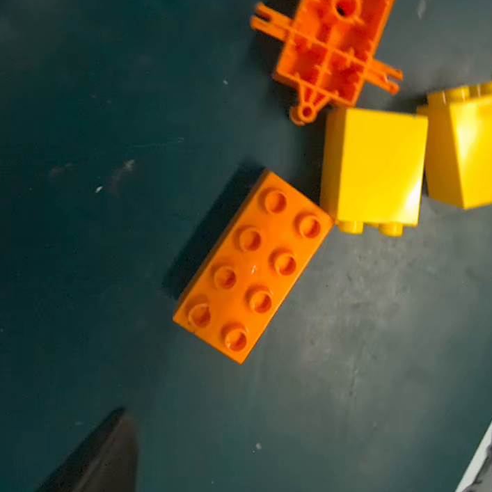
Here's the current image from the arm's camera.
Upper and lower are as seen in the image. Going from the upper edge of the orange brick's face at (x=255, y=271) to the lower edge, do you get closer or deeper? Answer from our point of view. deeper
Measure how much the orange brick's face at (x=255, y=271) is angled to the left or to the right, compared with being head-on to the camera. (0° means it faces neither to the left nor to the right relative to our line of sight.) to the right by 4°
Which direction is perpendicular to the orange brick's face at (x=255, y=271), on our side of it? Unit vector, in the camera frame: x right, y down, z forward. [0.04, 0.28, -0.96]
